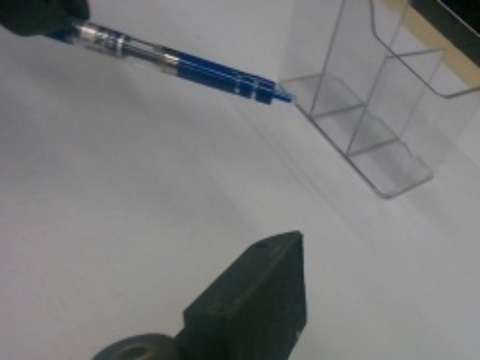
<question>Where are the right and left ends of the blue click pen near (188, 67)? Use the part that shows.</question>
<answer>(293, 100) and (50, 22)</answer>
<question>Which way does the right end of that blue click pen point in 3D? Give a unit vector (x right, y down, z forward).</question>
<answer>[0.97, 0.24, -0.09]</answer>
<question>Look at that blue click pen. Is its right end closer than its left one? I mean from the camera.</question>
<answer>yes</answer>
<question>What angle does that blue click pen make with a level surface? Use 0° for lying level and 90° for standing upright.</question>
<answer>1 deg</answer>
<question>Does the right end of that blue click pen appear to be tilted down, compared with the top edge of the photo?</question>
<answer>yes</answer>
